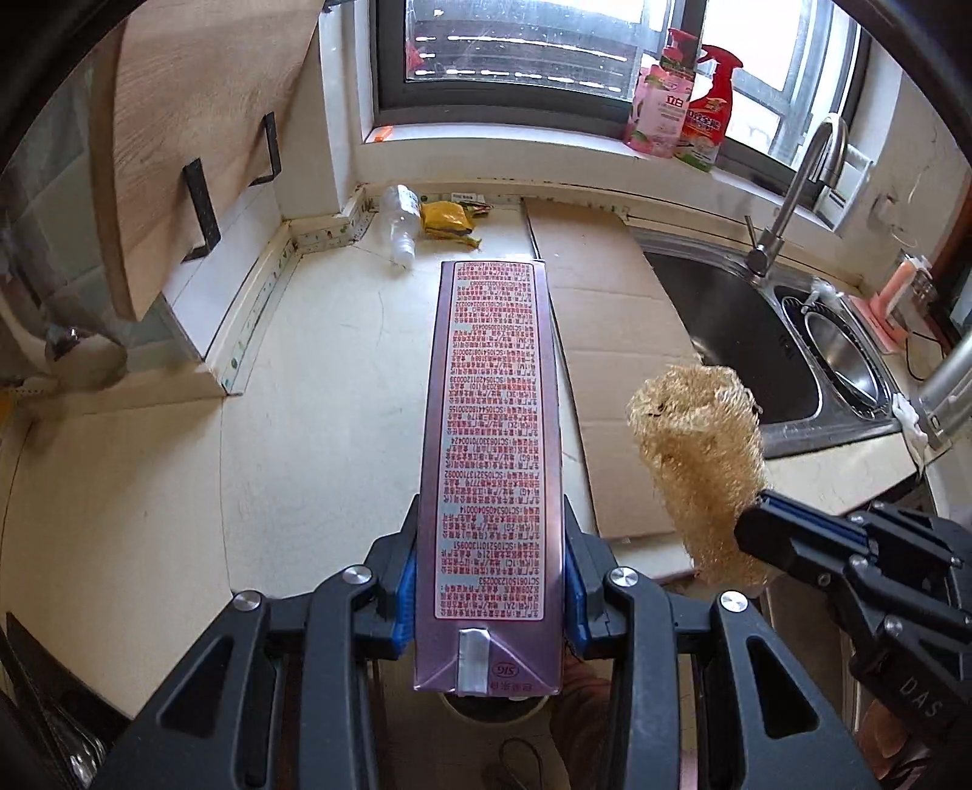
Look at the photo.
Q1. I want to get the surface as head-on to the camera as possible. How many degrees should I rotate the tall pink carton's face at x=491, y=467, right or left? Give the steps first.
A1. Normal (right, down, forward): (-0.01, -0.43, -0.90)
Result: 0°

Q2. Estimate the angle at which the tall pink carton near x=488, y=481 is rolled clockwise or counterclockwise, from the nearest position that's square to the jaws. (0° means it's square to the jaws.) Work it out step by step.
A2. Ends: upper x=494, y=259; lower x=480, y=700
Axis, lower to upper (right, down, forward): (0.03, -0.90, 0.43)
Fingers: (-0.02, -0.22, 0.98)
Result: clockwise by 2°

